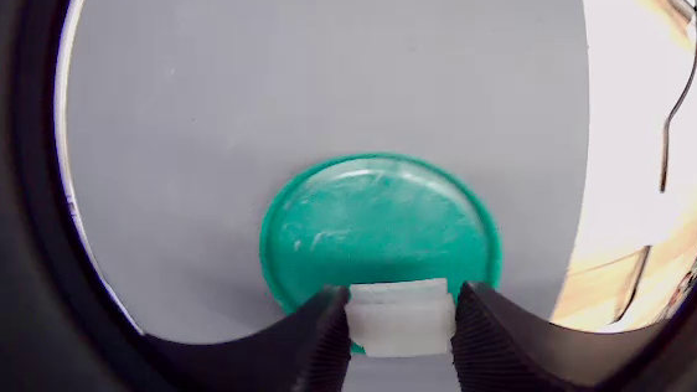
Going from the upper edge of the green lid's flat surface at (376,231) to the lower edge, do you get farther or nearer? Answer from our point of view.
farther
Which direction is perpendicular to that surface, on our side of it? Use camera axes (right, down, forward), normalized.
x=-0.10, y=0.19, z=-0.98
